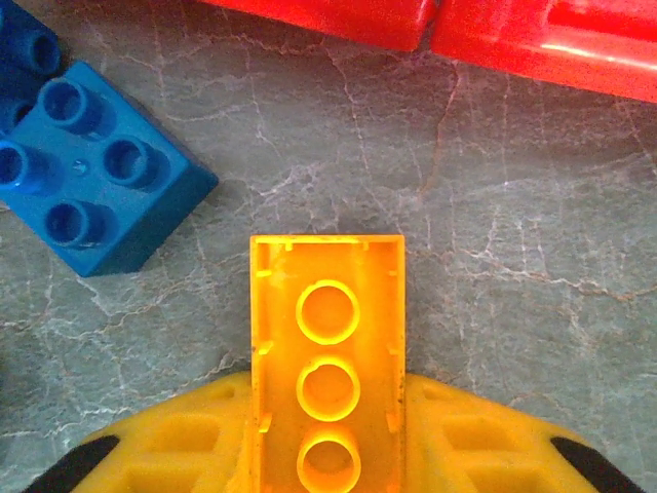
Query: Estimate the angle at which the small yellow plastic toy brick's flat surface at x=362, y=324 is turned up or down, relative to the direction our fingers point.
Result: up by 27°
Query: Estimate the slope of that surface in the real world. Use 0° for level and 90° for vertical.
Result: 1°
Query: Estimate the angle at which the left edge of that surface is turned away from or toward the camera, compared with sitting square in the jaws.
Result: away by 1°
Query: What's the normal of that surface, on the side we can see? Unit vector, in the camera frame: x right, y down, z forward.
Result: [-0.02, -0.01, -1.00]
